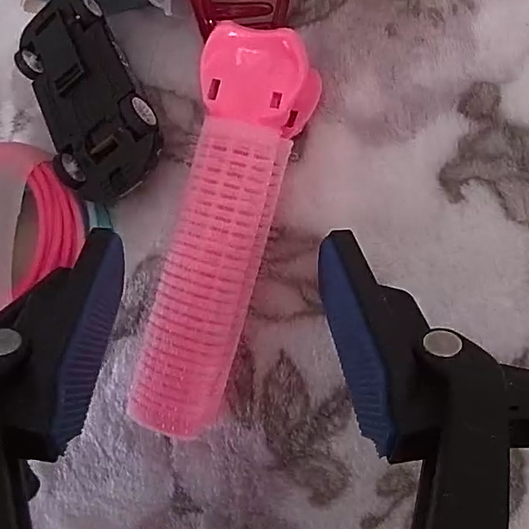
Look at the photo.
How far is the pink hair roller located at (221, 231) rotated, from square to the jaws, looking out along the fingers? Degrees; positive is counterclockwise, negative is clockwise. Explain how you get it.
Ends: upper (273, 25); lower (165, 434)
Axis, lower to upper (right, down, forward): (0.25, -0.96, -0.12)
Fingers: (-0.09, -0.54, 0.84)
Result: -16
